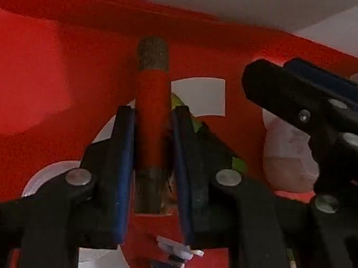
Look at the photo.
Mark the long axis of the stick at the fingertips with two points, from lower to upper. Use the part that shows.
(x=150, y=214) and (x=154, y=36)
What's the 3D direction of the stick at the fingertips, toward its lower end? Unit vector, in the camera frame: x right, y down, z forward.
(0.01, 0.97, -0.25)
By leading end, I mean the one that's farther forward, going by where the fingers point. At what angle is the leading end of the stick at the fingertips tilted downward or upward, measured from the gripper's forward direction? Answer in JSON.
{"direction": "up", "degrees": 42}
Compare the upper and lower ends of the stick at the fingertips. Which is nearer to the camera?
Lower.
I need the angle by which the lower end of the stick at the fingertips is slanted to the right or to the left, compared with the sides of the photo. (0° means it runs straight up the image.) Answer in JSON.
{"direction": "left", "degrees": 1}
